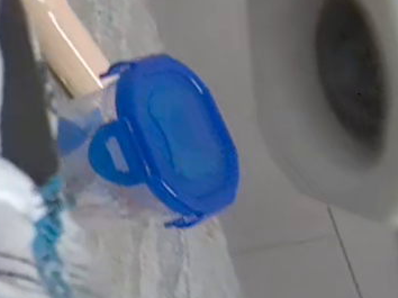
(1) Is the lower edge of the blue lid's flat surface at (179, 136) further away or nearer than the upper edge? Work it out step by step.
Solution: Normal (right, down, forward): (0.81, -0.31, -0.50)
Result: nearer
